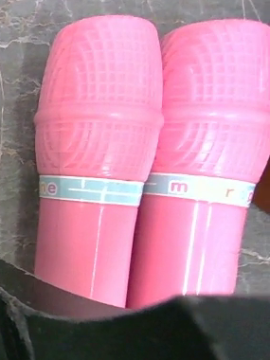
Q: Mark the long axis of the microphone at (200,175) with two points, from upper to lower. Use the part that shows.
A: (240,18) and (166,318)
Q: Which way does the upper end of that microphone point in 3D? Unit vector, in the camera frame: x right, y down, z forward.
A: x=0.18, y=-0.98, z=-0.04
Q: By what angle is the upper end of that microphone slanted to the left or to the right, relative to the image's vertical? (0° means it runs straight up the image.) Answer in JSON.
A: {"direction": "right", "degrees": 14}
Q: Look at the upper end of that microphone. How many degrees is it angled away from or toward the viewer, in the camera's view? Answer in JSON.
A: {"direction": "toward", "degrees": 1}
